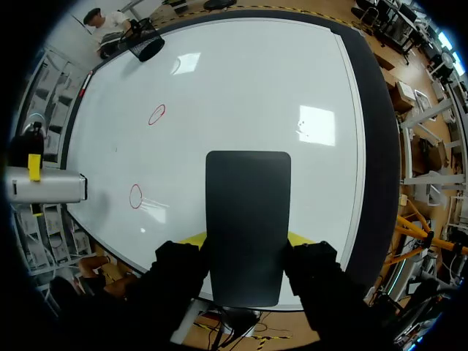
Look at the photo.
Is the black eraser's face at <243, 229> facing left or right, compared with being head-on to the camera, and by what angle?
0 degrees
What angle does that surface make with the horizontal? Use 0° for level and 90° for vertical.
7 degrees
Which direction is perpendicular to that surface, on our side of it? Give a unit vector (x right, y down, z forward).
[-0.07, -0.03, -1.00]
